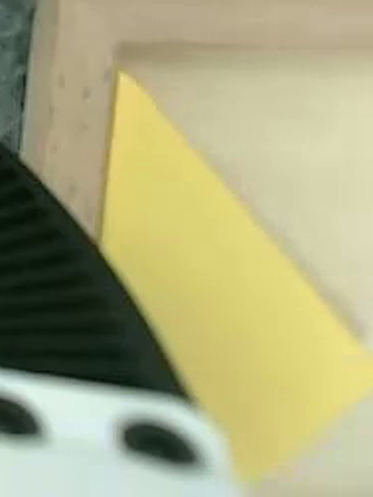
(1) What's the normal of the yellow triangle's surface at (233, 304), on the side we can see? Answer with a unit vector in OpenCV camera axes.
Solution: (0.45, 0.41, -0.80)
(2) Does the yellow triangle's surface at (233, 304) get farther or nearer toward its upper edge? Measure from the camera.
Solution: nearer
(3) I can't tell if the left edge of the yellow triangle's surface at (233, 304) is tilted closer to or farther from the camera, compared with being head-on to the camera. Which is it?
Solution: closer
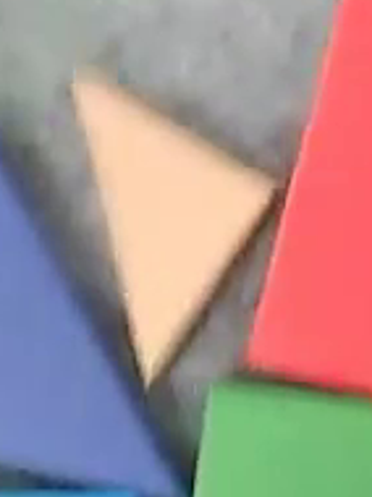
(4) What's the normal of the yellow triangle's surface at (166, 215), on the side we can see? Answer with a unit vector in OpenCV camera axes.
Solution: (-0.15, -0.11, -0.98)
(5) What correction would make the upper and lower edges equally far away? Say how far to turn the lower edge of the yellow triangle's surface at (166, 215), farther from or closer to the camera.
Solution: turn it 8 deg farther from the camera
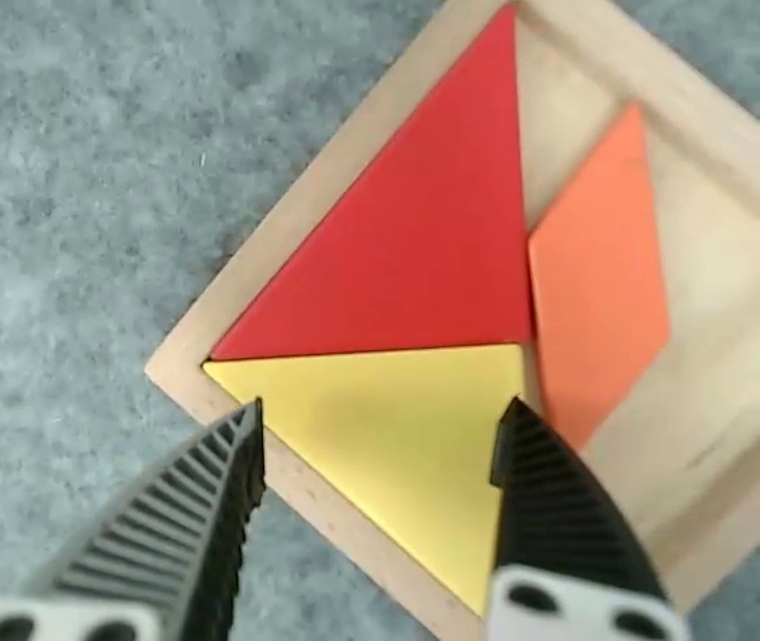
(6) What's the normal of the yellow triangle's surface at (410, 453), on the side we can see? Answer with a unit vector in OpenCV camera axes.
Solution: (-0.02, 0.10, -1.00)
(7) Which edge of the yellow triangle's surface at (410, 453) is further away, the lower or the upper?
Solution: lower
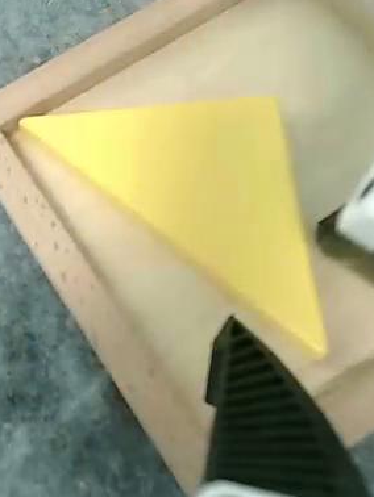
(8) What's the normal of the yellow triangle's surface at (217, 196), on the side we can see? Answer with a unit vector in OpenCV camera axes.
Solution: (0.16, -0.24, -0.96)
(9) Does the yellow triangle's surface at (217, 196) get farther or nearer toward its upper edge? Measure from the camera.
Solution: farther
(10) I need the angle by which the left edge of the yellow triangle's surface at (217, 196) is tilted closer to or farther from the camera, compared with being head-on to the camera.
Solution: 12 deg closer
